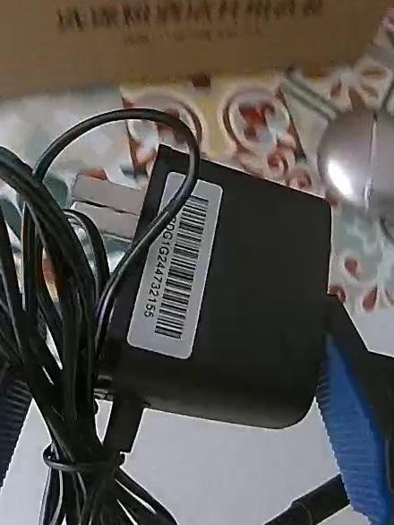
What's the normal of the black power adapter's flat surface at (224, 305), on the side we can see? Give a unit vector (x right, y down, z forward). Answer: x=0.27, y=-0.34, z=-0.90
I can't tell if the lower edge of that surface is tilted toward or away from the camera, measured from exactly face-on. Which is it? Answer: toward
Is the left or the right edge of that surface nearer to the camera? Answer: left
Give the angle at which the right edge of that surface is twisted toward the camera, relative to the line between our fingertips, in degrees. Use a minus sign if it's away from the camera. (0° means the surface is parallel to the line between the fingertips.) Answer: -12
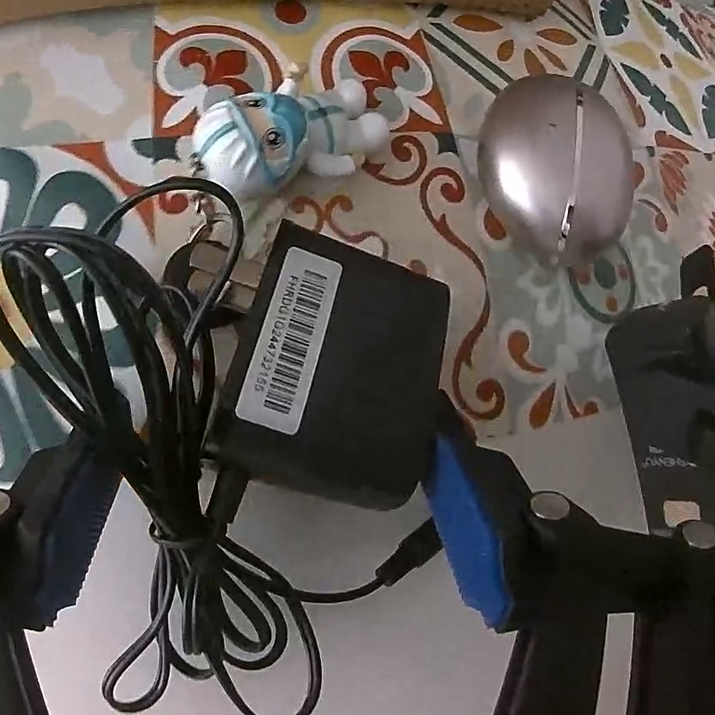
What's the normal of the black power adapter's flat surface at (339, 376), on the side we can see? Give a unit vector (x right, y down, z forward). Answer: x=0.29, y=-0.24, z=-0.93
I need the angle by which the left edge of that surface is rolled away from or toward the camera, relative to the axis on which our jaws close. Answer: toward by 7°
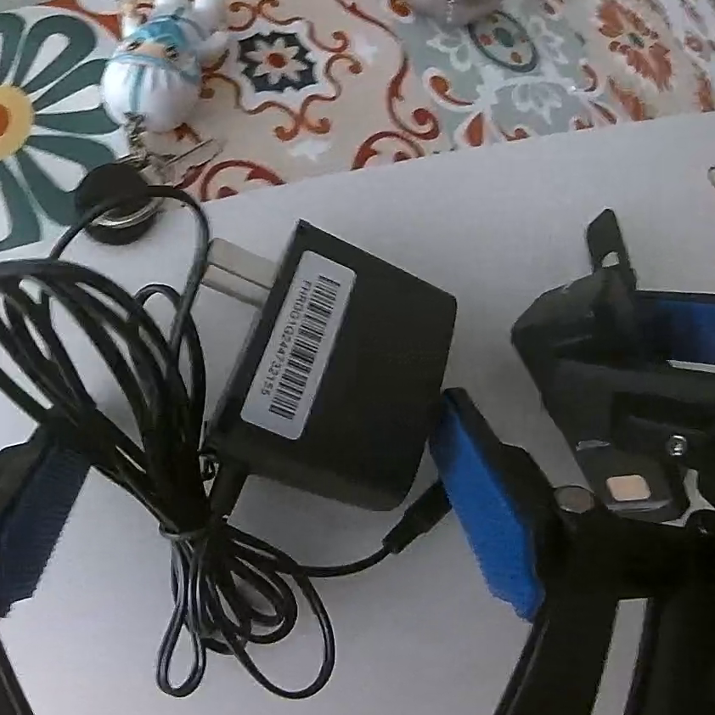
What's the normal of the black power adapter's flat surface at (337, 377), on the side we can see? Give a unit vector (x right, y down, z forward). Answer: x=0.43, y=-0.18, z=-0.89
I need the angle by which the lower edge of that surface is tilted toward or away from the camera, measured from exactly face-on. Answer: toward by 9°
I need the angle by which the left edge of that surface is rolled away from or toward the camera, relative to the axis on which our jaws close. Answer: toward by 15°
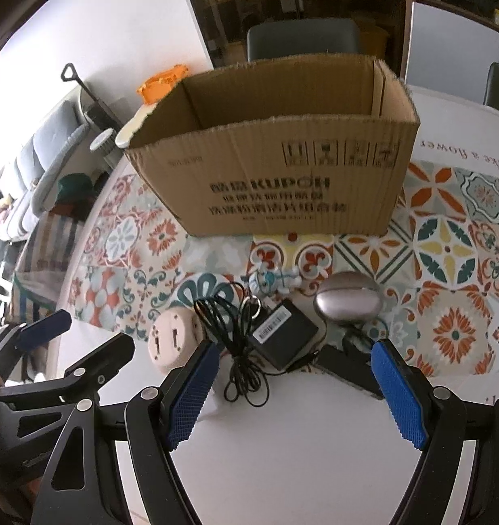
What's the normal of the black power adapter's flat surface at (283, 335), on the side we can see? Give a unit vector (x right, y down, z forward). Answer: x=-0.13, y=-0.43, z=-0.89
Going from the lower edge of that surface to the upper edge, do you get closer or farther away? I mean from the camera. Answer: farther away
